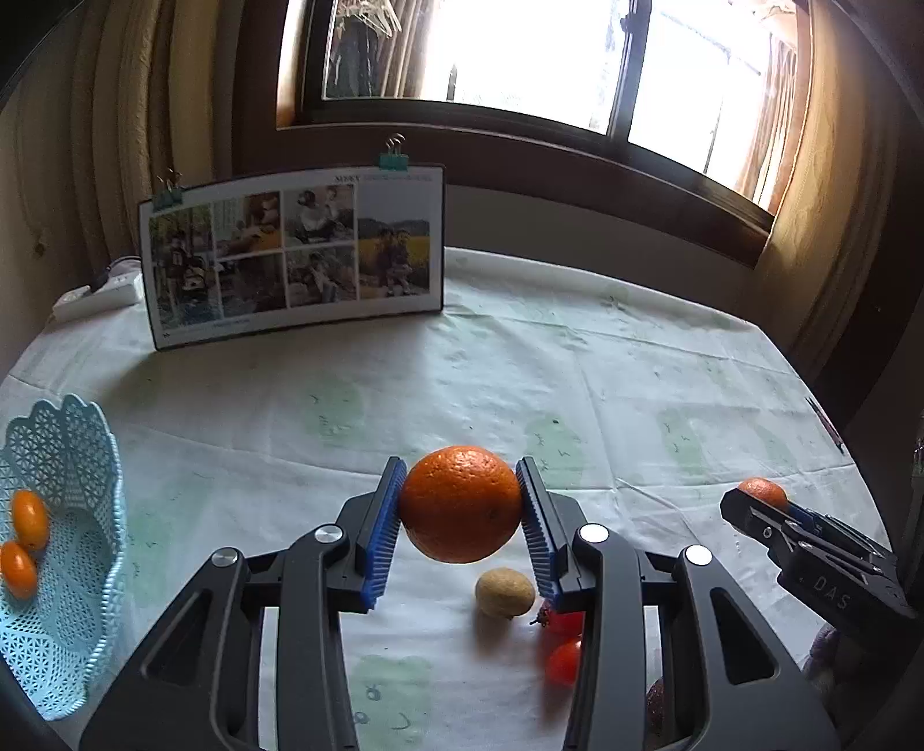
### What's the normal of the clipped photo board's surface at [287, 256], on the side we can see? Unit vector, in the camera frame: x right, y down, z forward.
x=0.37, y=0.39, z=-0.84

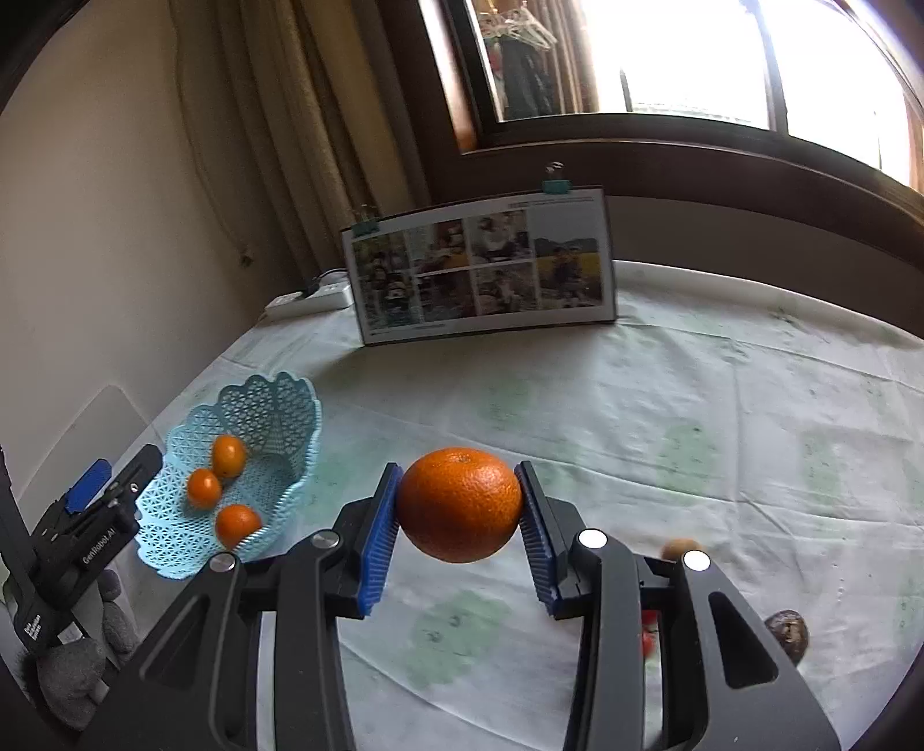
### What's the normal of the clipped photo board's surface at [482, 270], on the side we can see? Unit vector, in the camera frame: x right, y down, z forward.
x=-0.21, y=0.37, z=-0.91

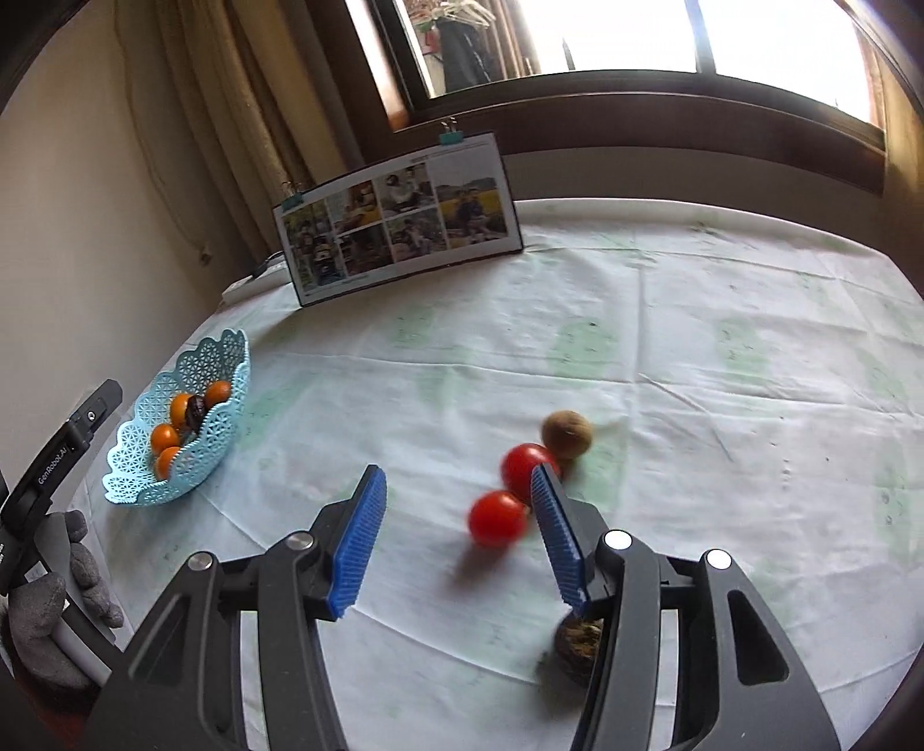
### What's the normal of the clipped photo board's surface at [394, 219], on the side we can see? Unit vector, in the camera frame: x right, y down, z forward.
x=-0.12, y=0.42, z=-0.90

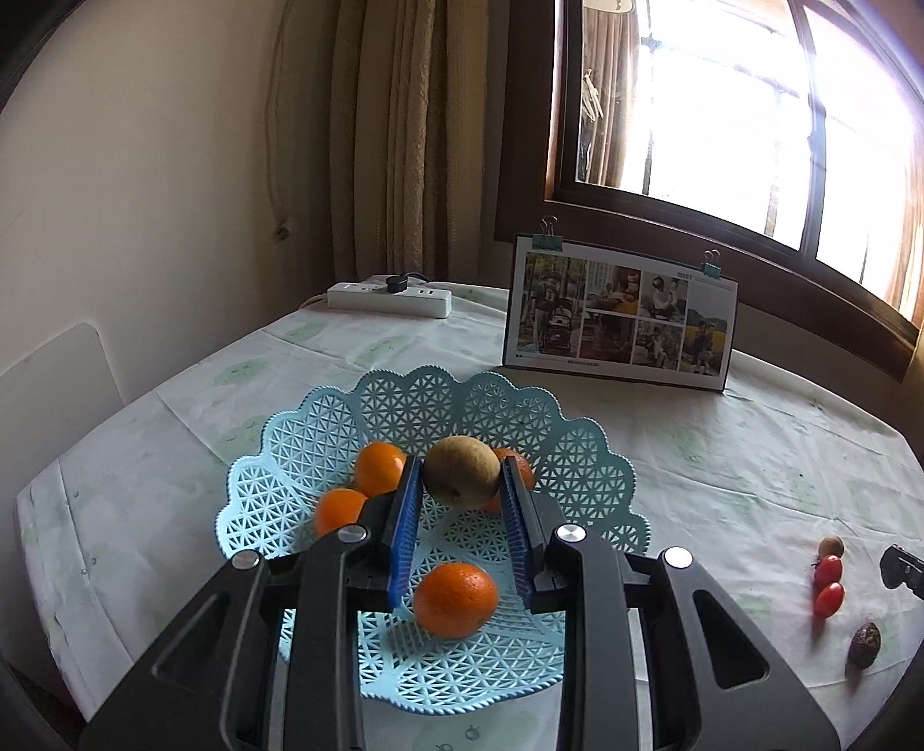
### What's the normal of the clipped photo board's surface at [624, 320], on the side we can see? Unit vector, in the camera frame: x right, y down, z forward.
x=-0.08, y=0.21, z=-0.97

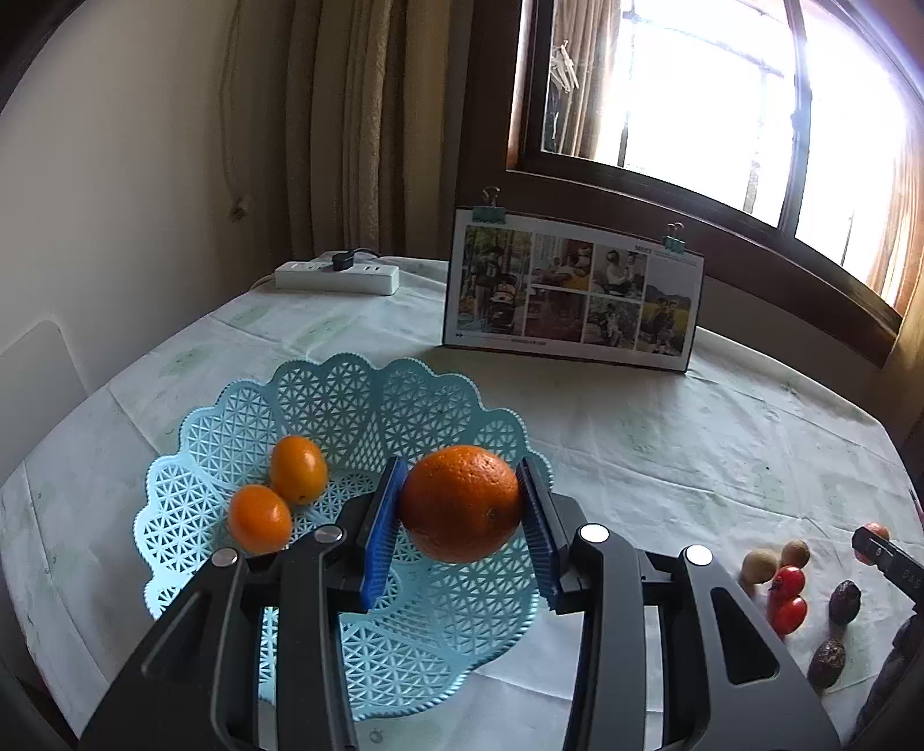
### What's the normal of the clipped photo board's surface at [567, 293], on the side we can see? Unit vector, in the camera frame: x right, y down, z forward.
x=-0.01, y=0.29, z=-0.96

